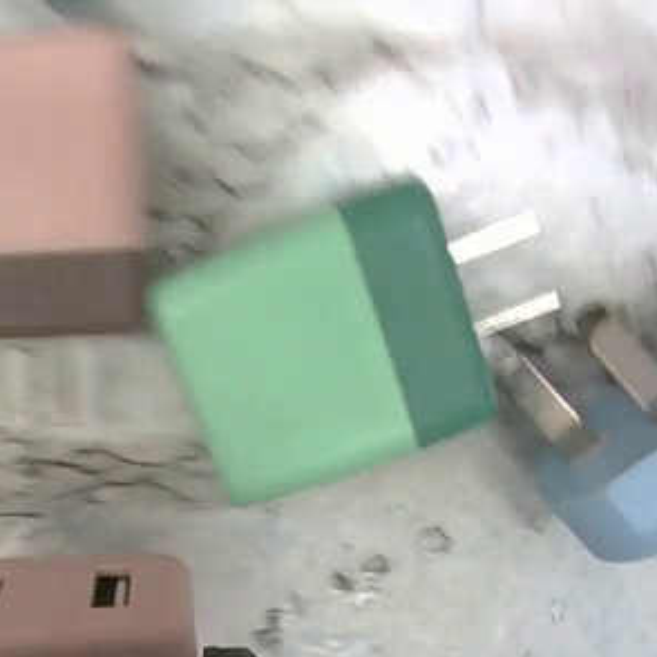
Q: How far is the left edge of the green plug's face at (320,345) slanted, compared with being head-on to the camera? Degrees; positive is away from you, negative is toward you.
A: -6
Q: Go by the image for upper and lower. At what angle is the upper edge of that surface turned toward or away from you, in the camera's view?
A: 6° toward me
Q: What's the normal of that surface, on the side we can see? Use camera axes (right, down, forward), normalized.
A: (0.11, 0.09, -0.99)
